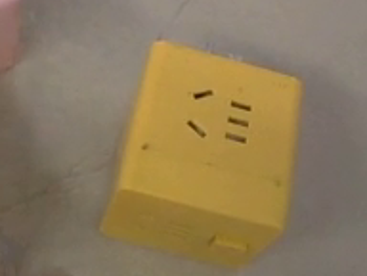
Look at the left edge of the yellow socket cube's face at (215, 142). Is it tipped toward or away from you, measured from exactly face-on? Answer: Toward.
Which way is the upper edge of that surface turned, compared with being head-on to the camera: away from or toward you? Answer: Away.
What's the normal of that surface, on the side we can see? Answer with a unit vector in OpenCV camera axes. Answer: (0.20, -0.36, -0.91)
